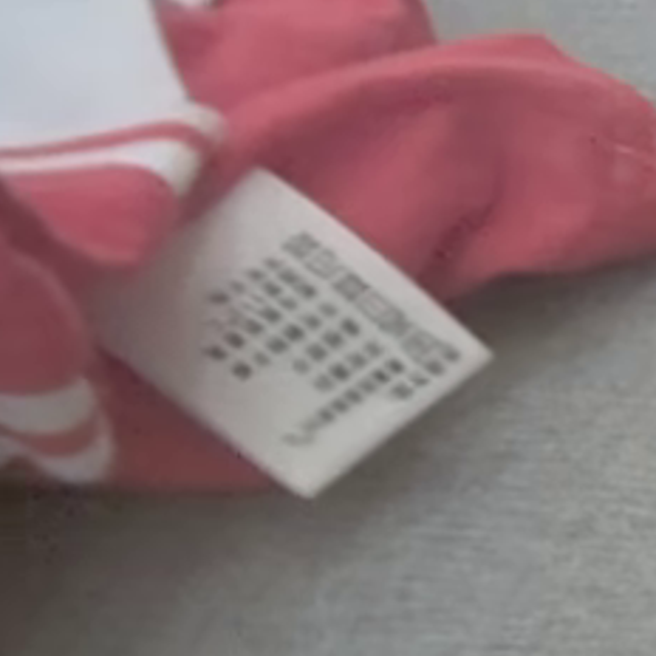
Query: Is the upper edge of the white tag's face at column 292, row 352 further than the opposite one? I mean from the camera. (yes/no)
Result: Yes.
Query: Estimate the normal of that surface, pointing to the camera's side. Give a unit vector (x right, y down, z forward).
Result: x=-0.12, y=-0.38, z=-0.92
